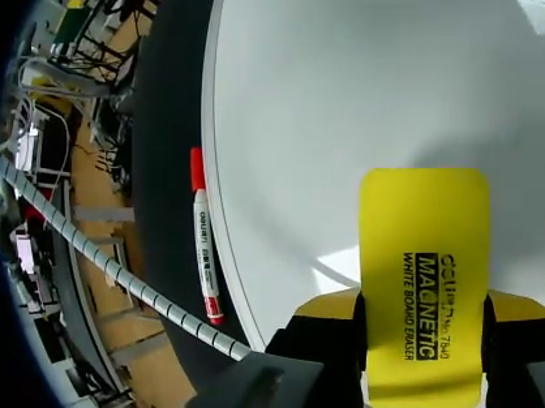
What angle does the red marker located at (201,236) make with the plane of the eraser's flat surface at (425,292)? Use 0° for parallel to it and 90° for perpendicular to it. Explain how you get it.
Ends: upper (199,146); lower (219,325)
Axis, lower to upper (right, down, forward): [-0.05, -1.00, 0.03]
Other normal: [-0.49, -0.06, -0.87]
Result: 3°
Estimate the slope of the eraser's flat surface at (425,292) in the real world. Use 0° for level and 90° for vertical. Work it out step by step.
Normal (right, down, forward): [-0.49, -0.06, -0.87]
Up: [-0.56, 0.00, -0.83]
Result: 6°
